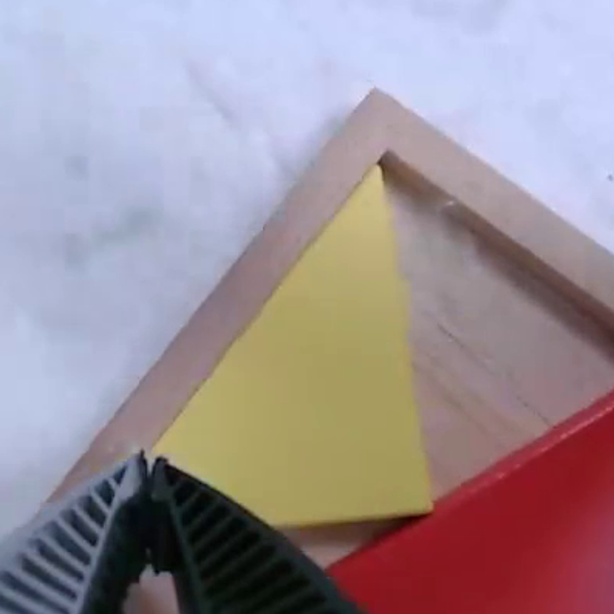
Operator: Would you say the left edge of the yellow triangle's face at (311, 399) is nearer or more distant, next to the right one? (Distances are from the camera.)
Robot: nearer
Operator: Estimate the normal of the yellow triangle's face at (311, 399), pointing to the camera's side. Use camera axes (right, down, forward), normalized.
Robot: [0.18, -0.10, -0.98]
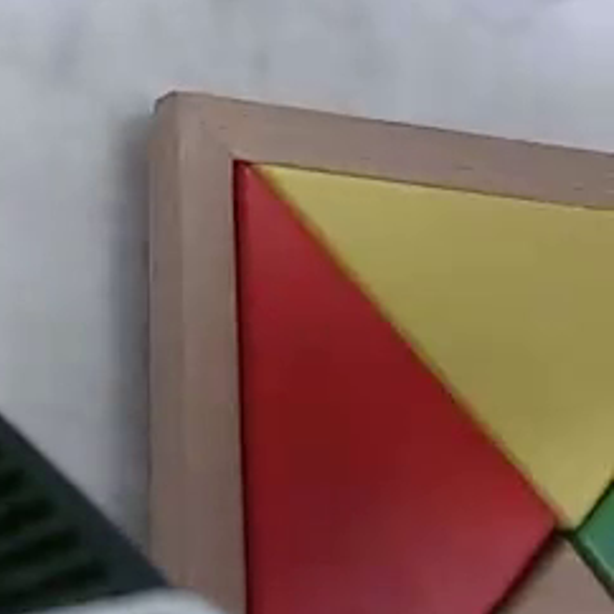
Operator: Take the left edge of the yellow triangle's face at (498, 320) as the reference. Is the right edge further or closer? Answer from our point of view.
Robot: further
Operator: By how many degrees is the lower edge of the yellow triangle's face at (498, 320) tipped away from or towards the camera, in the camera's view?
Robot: towards the camera by 6 degrees
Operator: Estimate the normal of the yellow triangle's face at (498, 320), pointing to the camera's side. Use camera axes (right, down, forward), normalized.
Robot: [0.60, -0.07, -0.80]
